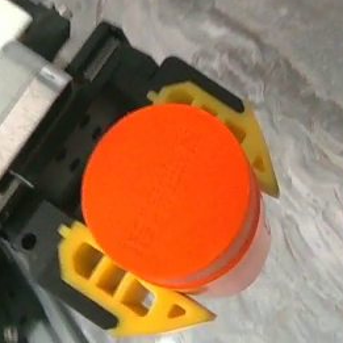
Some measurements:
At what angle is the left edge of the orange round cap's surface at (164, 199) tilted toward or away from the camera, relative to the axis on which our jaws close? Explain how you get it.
Normal (right, down, forward): [-0.09, -0.18, -0.98]
Line between the fingertips: [1.00, -0.02, 0.00]
Result: 5° away from the camera.

